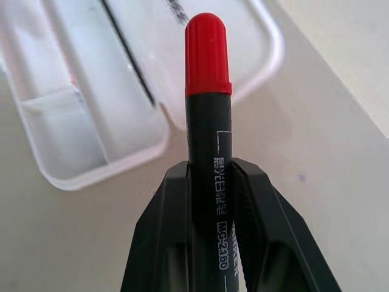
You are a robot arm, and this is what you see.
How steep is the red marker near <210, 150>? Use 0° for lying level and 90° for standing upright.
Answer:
12 deg.
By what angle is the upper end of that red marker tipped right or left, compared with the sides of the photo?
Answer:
2 deg left.
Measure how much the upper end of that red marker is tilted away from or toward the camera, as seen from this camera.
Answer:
6 deg away from the camera.
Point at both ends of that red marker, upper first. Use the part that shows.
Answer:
<205, 13> and <215, 291>
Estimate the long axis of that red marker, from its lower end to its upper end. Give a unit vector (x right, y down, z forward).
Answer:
[-0.03, -0.99, 0.10]
